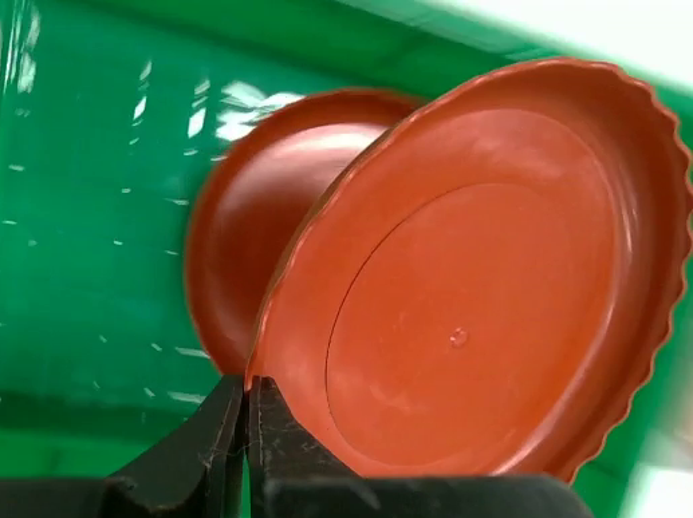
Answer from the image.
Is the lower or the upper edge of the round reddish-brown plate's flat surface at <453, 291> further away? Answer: lower
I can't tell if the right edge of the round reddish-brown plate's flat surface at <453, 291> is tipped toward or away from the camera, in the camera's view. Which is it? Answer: away
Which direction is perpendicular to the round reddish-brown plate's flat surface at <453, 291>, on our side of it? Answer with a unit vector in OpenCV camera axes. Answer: (0.50, 0.24, -0.83)
